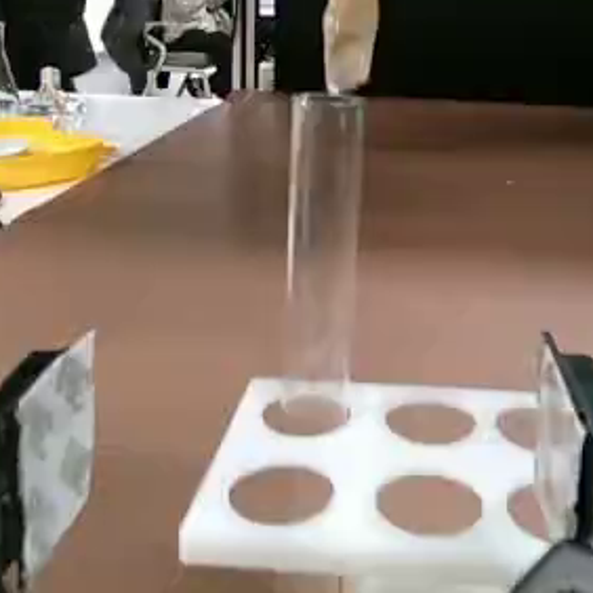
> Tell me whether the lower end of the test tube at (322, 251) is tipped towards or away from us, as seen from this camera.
Away.
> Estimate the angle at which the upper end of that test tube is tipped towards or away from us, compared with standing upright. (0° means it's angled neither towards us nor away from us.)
2° towards.
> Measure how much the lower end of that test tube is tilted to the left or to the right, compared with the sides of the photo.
2° left.
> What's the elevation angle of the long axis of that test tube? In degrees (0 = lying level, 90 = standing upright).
87°.
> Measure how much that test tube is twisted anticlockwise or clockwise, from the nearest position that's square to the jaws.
3° clockwise.
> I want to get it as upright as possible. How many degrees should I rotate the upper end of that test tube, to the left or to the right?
Turn it 1° left.
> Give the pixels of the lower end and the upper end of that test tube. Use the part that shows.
(315, 418) and (328, 94)
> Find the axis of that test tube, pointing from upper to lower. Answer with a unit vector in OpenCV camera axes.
[-0.02, 0.91, 0.42]
